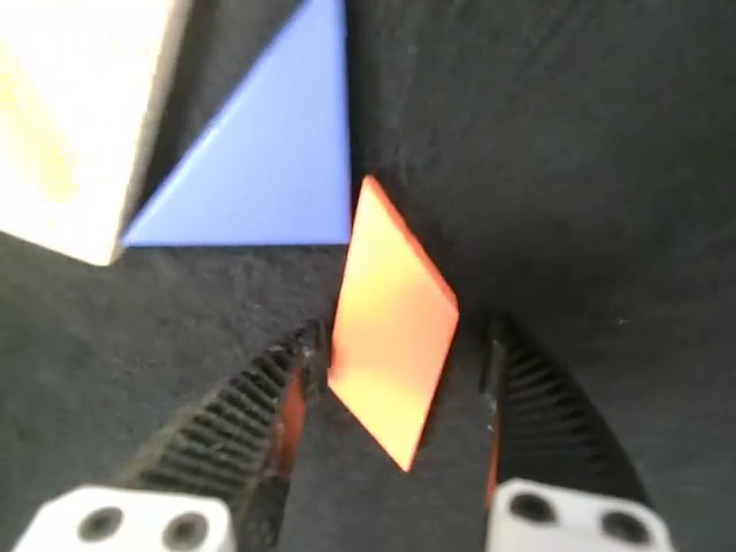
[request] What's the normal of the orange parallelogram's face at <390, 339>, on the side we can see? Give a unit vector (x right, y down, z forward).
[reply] (-0.10, 0.46, -0.88)
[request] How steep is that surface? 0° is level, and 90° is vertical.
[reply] 4 degrees
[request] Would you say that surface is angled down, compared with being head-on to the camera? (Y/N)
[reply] Y
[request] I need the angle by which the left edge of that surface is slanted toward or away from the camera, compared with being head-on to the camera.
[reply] 4 degrees away
